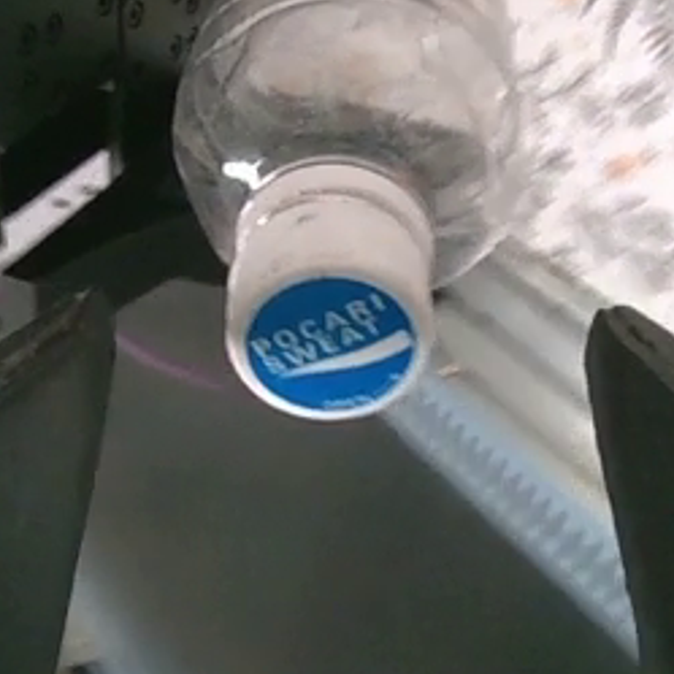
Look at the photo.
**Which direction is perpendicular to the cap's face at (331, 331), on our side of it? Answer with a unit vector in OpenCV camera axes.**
[-0.01, 0.61, -0.80]

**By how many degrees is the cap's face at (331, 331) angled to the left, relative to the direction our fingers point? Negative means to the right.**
-1

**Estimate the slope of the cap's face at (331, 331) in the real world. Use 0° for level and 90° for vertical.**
54 degrees

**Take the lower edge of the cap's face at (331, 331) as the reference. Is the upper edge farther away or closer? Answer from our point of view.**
Closer

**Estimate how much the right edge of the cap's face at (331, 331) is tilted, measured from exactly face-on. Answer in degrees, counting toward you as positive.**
1

